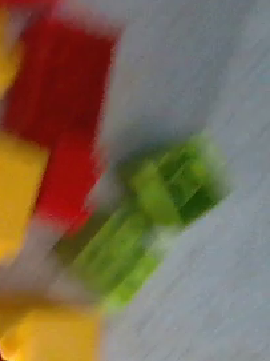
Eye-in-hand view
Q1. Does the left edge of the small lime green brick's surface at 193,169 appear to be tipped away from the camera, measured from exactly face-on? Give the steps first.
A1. Normal (right, down, forward): (0.59, -0.03, -0.81)
Result: nope

